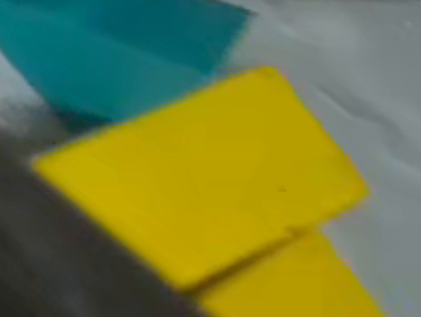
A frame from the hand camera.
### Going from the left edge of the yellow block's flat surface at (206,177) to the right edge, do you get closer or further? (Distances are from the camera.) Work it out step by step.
Normal (right, down, forward): x=0.66, y=-0.37, z=-0.66
Result: further

